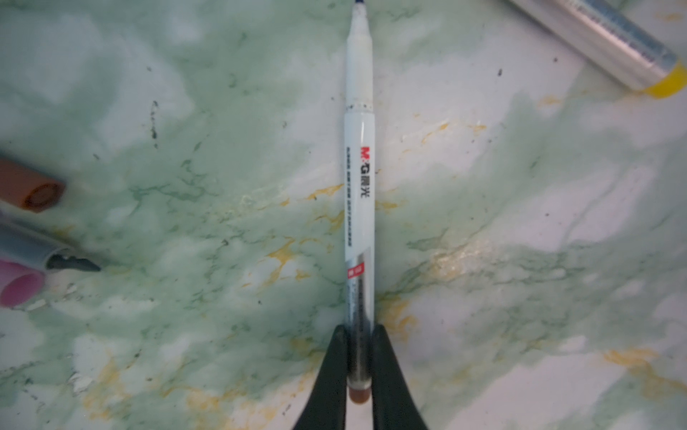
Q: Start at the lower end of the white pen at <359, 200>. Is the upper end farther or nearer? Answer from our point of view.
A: nearer
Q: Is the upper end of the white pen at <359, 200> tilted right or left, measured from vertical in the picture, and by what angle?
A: 1° left
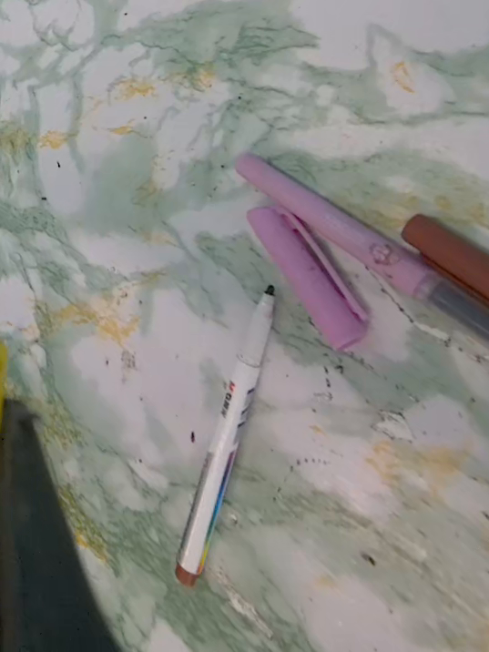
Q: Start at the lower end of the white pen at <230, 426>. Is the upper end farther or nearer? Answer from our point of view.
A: nearer
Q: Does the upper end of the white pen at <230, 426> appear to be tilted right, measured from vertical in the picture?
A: yes
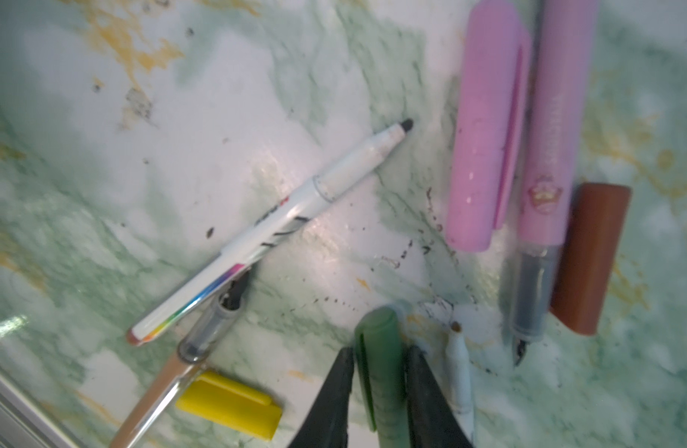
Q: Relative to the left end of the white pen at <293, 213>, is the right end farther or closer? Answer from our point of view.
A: closer
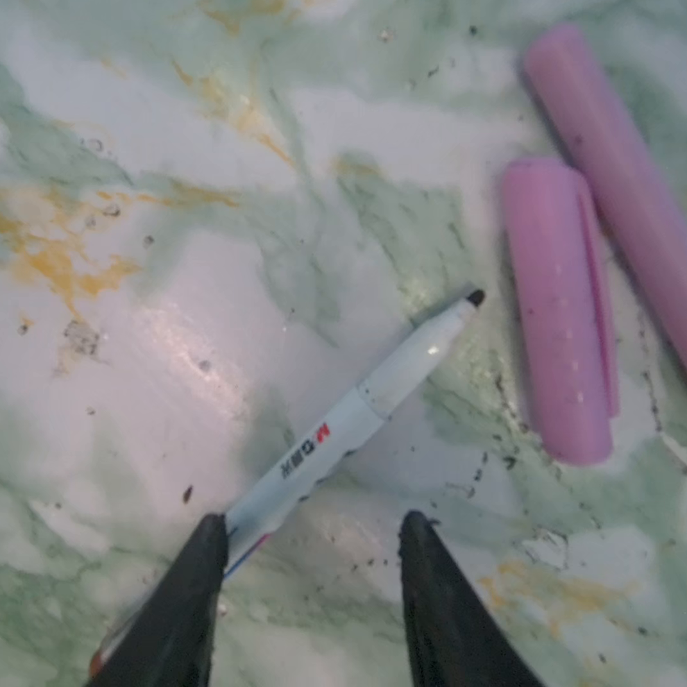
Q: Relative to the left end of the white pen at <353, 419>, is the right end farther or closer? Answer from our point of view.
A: closer
